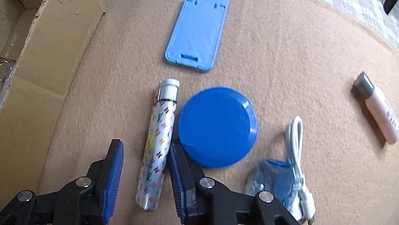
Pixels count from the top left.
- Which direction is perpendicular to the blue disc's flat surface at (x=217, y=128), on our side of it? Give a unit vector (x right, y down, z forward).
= [-0.03, -0.17, -0.99]
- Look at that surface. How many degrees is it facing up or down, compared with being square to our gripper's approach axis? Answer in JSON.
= {"direction": "up", "degrees": 31}
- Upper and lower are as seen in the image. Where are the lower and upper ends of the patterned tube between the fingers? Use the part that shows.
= (x=144, y=210) and (x=168, y=78)
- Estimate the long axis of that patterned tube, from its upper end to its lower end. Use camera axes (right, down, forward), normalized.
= [-0.11, 0.96, -0.25]
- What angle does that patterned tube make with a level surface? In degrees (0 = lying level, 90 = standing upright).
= 4°
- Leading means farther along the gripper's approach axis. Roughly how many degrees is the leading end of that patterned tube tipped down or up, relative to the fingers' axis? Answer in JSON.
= {"direction": "up", "degrees": 57}
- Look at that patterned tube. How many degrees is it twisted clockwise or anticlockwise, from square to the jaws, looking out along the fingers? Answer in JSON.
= {"direction": "clockwise", "degrees": 12}
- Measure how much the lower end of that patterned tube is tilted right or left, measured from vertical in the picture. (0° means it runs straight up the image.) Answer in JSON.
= {"direction": "left", "degrees": 10}
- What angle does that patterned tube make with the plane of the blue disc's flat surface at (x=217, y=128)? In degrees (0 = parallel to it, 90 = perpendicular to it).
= 5°
